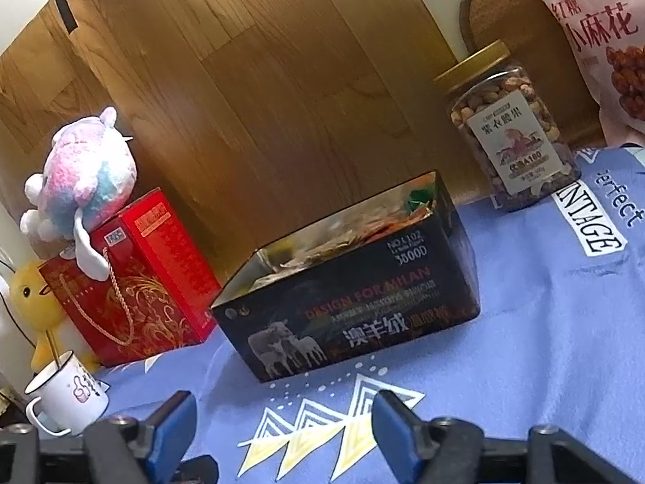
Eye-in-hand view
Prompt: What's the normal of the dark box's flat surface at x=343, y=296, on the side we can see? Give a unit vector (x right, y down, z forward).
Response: [-0.24, 0.39, -0.89]

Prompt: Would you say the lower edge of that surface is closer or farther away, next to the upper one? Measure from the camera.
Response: Farther away

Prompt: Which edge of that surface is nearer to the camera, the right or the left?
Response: Right

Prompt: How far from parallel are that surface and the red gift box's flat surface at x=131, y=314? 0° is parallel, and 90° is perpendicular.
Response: 4 deg

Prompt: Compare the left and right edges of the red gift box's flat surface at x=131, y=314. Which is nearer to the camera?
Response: Right

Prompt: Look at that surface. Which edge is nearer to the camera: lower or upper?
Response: Upper

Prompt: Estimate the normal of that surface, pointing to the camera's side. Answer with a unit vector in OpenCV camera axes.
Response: [-0.18, 0.40, -0.90]

